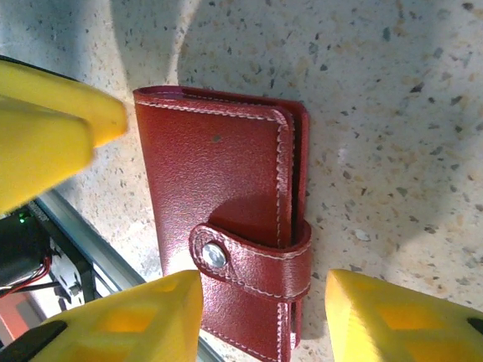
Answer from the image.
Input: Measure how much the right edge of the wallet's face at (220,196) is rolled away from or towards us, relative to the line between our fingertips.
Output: 31 deg towards
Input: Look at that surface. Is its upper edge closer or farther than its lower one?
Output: Closer
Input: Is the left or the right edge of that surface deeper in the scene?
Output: Left
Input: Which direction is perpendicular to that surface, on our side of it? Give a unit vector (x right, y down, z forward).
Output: x=-0.56, y=0.37, z=-0.74
